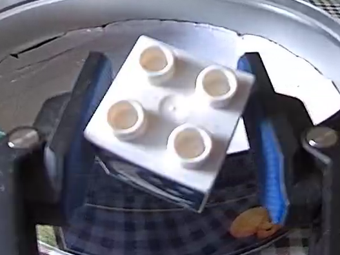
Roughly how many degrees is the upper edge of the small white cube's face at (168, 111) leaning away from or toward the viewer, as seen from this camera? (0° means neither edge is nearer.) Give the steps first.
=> Normal (right, down, forward): [0.04, -0.23, -0.97]
Result: away by 16 deg
